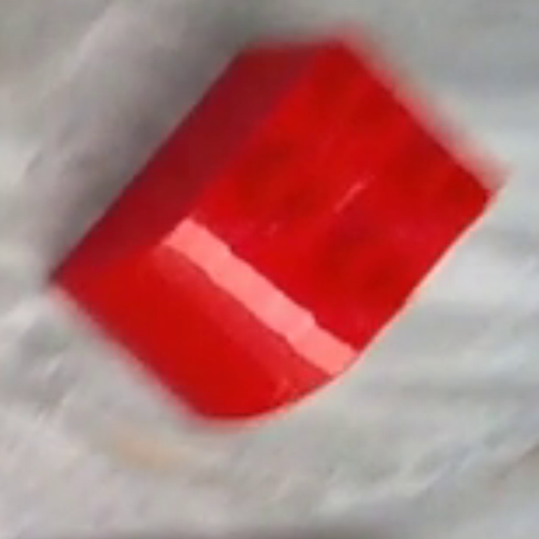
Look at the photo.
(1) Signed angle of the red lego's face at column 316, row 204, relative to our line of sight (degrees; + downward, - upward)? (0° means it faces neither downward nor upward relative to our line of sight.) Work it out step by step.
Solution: Normal (right, down, forward): x=0.60, y=0.06, z=-0.80
Result: 1
